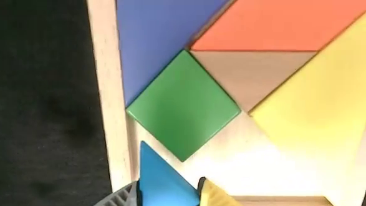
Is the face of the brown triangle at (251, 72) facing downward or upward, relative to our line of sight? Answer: Down
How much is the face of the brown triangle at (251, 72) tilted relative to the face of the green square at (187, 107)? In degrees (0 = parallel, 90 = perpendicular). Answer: 4 degrees
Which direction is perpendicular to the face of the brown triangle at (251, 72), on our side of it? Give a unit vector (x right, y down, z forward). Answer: [0.05, 0.34, -0.94]
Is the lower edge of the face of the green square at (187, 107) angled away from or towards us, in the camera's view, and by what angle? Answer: 17 degrees away
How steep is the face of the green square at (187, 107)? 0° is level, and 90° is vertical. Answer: 1 degree
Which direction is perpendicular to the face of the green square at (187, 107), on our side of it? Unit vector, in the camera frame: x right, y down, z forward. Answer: [0.05, 0.28, -0.96]
